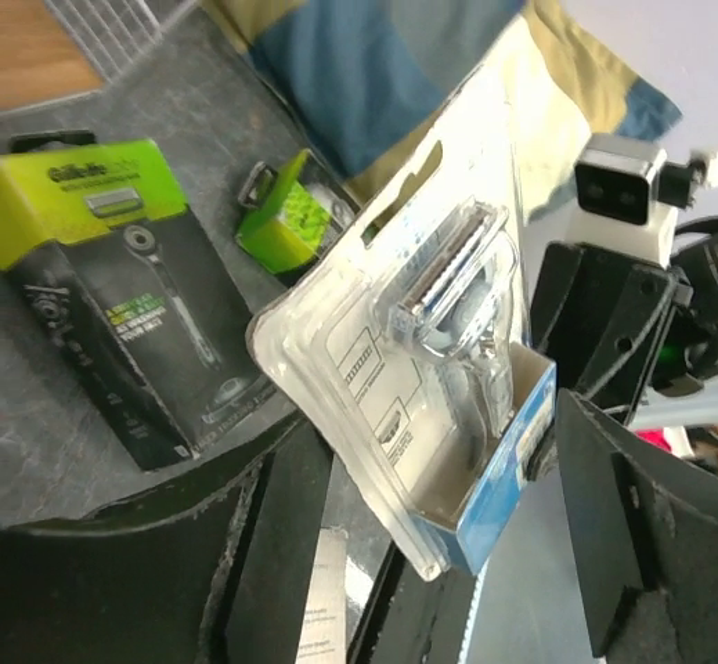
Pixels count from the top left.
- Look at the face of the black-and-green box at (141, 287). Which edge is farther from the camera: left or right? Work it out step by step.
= Normal (right, down, forward): x=0.75, y=-0.29, z=-0.59
Result: The right edge
